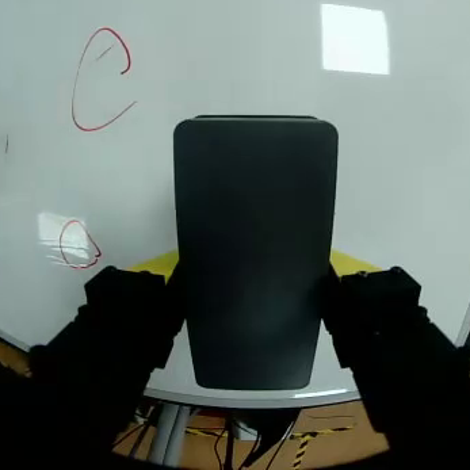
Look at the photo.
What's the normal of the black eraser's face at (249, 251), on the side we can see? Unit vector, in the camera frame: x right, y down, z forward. [-0.06, 0.33, -0.94]
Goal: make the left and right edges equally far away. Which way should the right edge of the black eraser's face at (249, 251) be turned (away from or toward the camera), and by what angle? turn it 1 deg away from the camera
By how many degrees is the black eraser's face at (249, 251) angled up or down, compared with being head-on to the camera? 23 deg down
